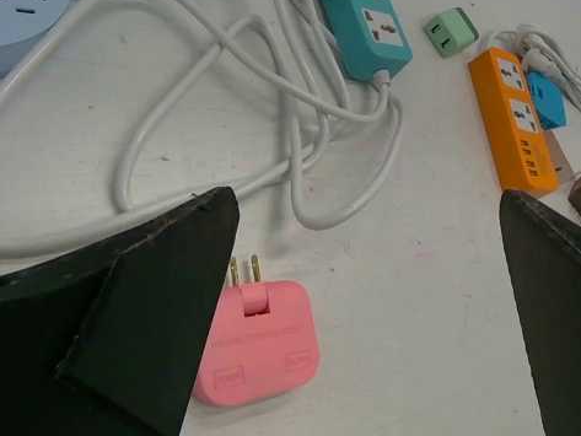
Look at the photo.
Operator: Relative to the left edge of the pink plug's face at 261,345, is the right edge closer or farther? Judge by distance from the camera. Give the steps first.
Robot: Normal (right, down, forward): (0.42, -0.34, -0.84)
Result: Farther
